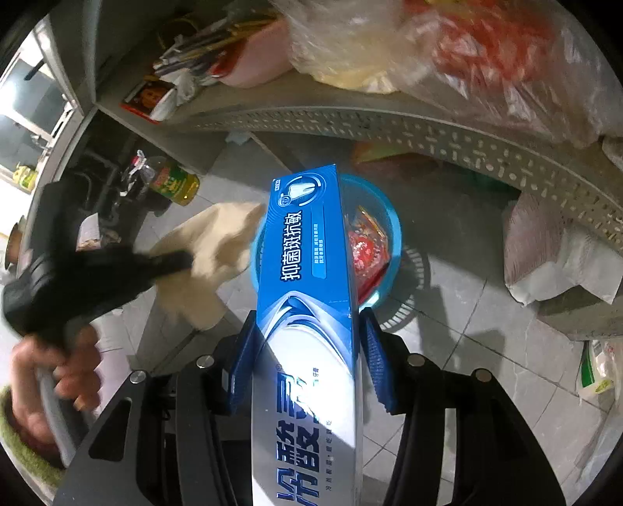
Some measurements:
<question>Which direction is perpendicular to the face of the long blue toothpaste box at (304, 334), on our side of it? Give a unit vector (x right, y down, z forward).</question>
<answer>[-0.28, -0.50, -0.82]</answer>
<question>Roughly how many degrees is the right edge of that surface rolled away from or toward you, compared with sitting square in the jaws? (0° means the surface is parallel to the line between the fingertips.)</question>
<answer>17° toward</answer>
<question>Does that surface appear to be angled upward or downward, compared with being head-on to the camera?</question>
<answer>up</answer>
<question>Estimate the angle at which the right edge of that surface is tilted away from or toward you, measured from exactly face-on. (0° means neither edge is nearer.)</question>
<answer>18° toward</answer>
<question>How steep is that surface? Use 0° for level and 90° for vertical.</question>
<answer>16°</answer>
